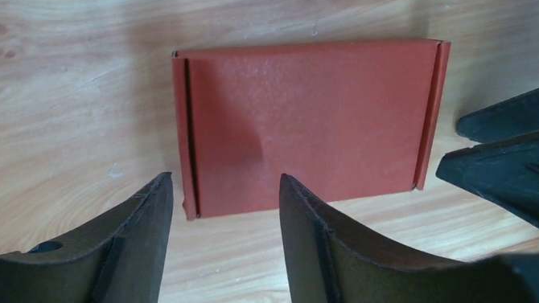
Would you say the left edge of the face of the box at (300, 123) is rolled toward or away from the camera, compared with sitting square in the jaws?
Toward.
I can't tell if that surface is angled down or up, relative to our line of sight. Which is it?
Down.
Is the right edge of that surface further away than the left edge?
Yes.
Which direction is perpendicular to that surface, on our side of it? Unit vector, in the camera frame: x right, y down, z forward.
x=0.27, y=0.39, z=-0.88
